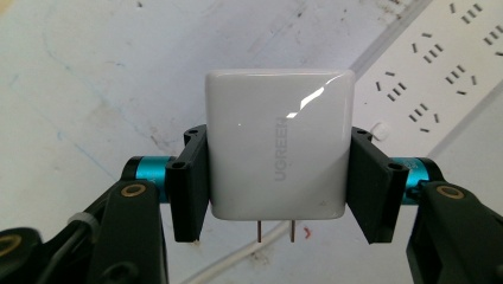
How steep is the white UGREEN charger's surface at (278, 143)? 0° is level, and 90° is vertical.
10°
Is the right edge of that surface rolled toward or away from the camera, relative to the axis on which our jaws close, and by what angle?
0°
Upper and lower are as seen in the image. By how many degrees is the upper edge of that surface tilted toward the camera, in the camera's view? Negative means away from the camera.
14
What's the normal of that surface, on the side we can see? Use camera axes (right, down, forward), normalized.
x=-0.01, y=0.24, z=-0.97
